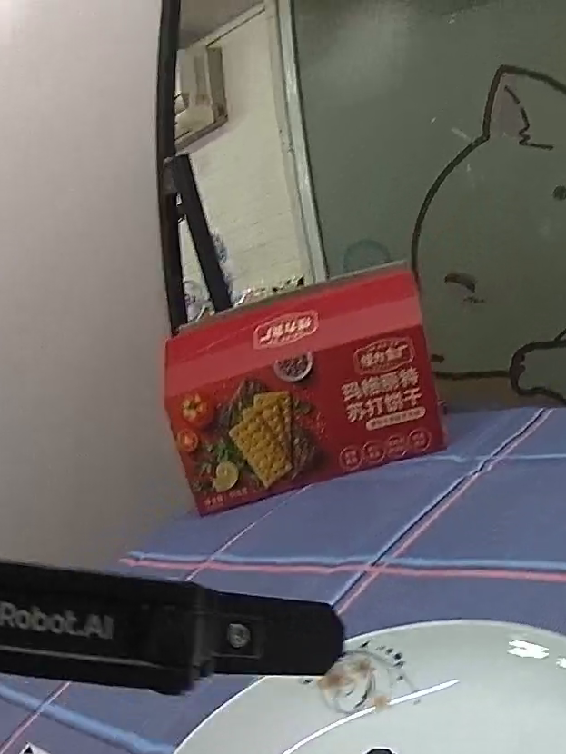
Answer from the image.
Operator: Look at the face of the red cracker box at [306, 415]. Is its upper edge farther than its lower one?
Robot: no
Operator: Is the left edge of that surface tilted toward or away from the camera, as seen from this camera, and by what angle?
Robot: 7 degrees away
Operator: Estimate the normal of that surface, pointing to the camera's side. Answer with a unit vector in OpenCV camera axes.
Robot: [-0.15, 0.14, -0.98]
